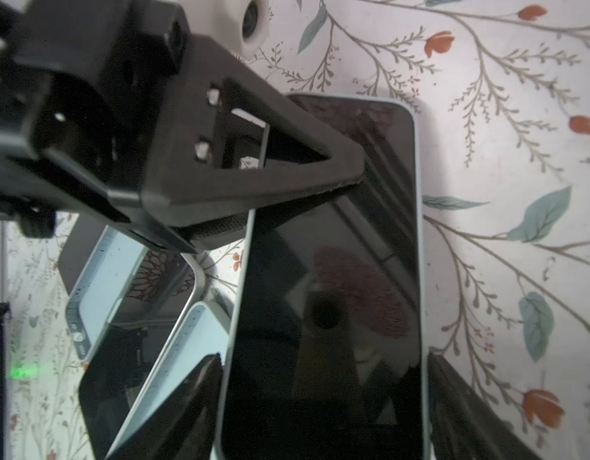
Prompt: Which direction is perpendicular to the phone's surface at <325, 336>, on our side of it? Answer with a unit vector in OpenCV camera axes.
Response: x=-0.05, y=-0.36, z=-0.93

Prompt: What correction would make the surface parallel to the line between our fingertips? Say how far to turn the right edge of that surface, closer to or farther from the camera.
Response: turn it 2 degrees closer to the camera

